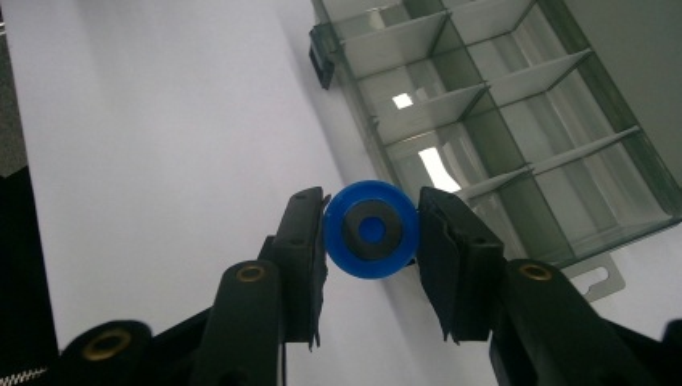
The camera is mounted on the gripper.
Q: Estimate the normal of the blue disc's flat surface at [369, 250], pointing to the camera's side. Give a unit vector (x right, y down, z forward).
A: x=-0.04, y=0.07, z=-1.00
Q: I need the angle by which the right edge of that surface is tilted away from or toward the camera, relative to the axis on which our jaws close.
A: 2° toward
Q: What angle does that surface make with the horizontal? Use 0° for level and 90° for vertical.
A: 18°
